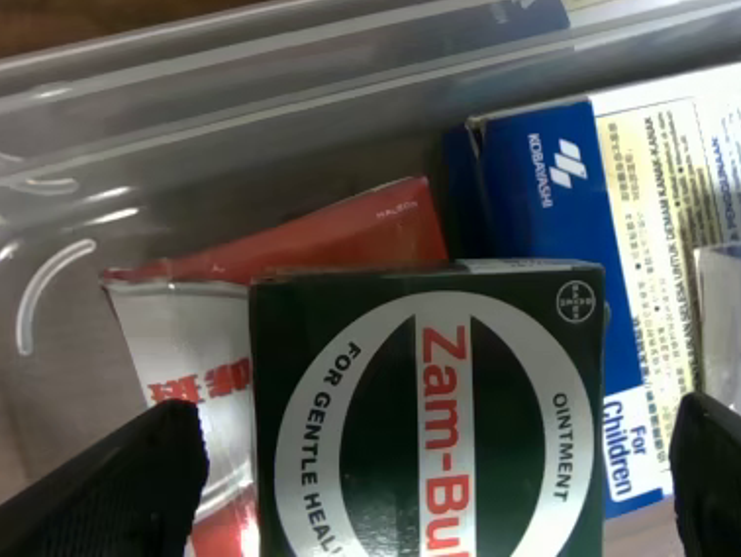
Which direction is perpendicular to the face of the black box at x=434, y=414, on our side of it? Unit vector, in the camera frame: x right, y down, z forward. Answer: x=0.13, y=0.09, z=-0.99
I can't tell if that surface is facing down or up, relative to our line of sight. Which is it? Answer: down
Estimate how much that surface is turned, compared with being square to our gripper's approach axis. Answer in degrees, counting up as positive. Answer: 27
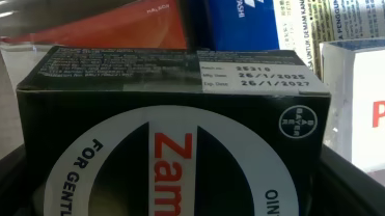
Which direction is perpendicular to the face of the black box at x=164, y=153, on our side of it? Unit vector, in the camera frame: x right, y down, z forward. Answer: x=0.08, y=0.48, z=-0.87
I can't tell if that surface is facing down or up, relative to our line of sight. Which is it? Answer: down
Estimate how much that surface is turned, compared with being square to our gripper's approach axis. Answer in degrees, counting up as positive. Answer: 10
